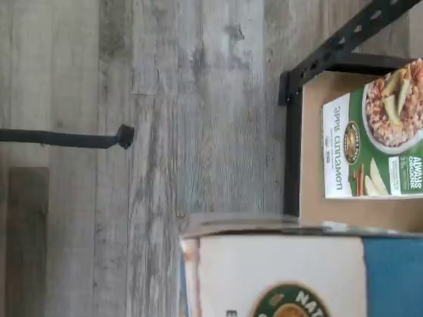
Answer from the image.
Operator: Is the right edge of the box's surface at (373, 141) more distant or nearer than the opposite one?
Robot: nearer
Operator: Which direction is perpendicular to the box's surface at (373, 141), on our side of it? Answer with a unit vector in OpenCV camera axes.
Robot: x=-0.98, y=0.00, z=-0.22
